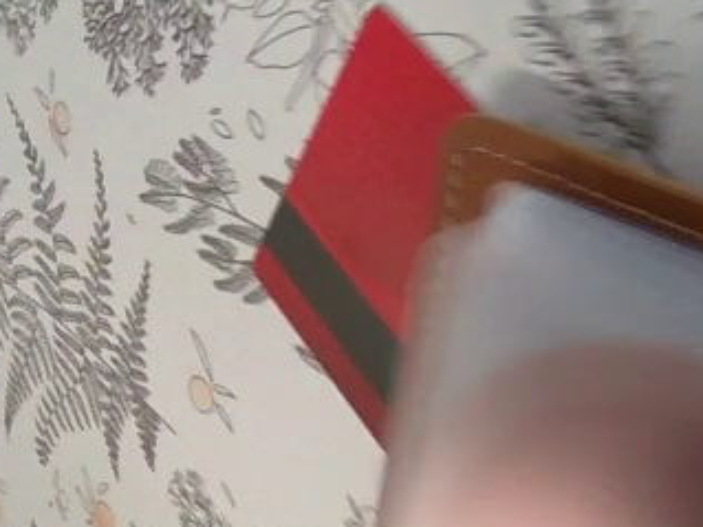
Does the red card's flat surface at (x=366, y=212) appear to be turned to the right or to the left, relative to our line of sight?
left

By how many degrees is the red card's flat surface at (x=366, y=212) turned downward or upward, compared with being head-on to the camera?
down by 8°

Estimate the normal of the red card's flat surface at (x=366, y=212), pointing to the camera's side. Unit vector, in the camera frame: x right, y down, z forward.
(-0.72, 0.14, -0.68)

